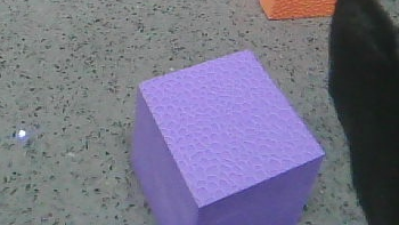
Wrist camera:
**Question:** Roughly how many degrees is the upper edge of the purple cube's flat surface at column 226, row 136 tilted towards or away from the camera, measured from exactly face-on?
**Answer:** 35 deg away from the camera

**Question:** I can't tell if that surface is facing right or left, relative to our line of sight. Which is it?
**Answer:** right

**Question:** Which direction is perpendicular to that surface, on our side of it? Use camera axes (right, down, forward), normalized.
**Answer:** x=0.14, y=-0.59, z=-0.80

